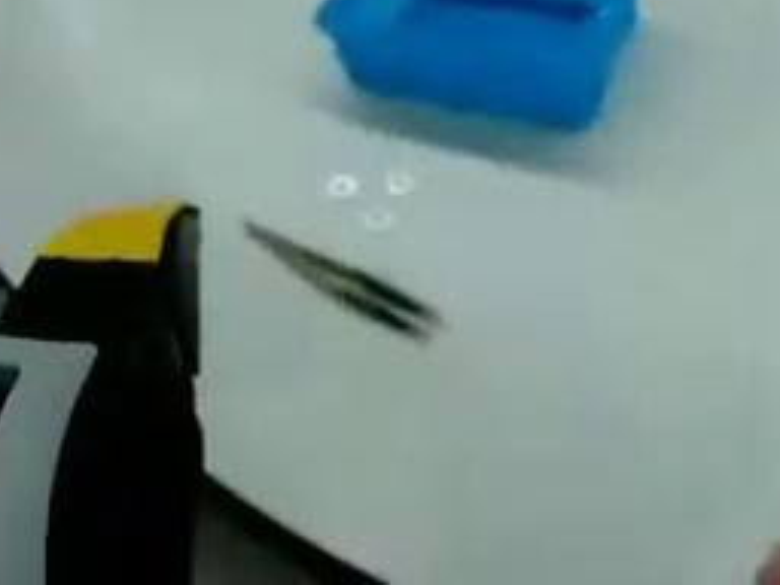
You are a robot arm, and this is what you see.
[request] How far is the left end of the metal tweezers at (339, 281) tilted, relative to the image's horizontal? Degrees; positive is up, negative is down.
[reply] 28
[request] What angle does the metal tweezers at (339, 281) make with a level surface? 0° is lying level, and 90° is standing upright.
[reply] 0 deg
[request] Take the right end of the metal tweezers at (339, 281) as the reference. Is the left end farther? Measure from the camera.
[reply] yep
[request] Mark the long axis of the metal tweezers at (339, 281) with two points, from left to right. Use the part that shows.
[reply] (244, 225) and (438, 330)
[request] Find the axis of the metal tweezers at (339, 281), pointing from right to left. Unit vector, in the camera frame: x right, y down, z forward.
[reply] (-0.79, -0.39, 0.48)
